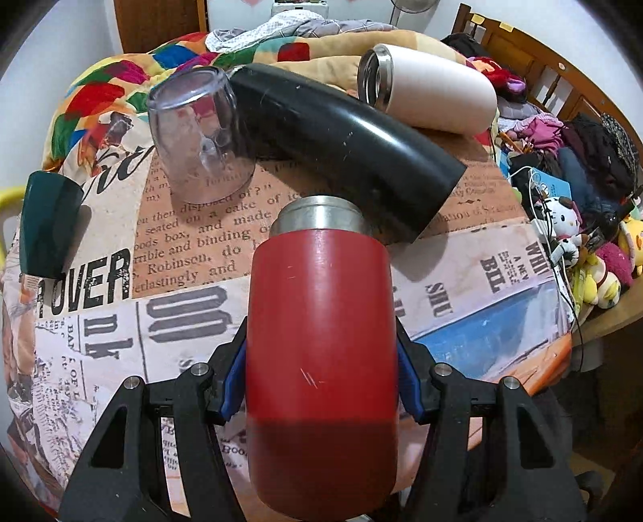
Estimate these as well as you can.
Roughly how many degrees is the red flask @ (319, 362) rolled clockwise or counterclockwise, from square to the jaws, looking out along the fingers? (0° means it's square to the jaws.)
CCW by 5°
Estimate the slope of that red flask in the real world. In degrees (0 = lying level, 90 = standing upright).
1°
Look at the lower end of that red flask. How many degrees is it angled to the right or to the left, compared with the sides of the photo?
right by 4°
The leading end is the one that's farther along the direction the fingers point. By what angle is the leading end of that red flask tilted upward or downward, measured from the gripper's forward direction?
up by 51°
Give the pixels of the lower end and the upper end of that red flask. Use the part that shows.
(331, 521) and (310, 196)
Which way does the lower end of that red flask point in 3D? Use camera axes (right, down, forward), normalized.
(0.06, 0.92, -0.39)
